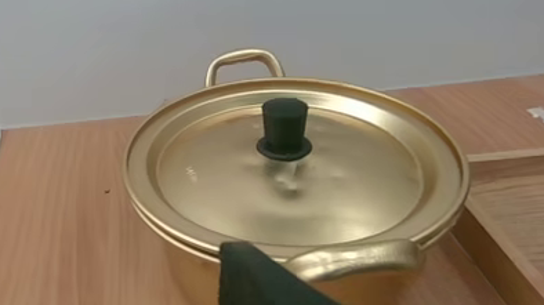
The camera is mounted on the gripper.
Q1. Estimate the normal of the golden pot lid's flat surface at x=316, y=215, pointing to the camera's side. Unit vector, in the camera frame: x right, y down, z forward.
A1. (0.00, -0.84, -0.54)

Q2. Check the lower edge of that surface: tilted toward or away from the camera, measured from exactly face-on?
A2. toward

